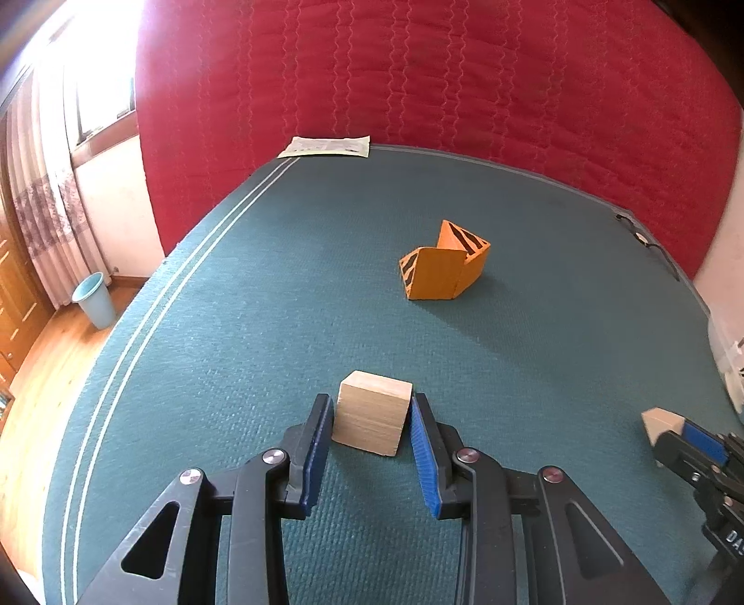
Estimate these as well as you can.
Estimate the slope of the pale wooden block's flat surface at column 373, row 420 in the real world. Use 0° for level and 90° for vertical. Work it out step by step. Normal (right, down, forward): (-0.20, 0.03, -0.98)
Up: (0.05, -0.71, -0.70)
Result: 49 degrees
